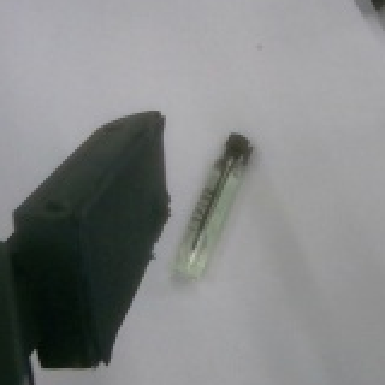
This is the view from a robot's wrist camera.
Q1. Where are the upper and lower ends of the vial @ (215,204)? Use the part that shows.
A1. (244,135) and (184,276)

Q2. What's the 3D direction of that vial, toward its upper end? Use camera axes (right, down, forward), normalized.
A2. (0.39, -0.90, 0.17)

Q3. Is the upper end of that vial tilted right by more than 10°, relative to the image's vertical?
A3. Yes

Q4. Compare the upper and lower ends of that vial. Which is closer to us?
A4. Lower

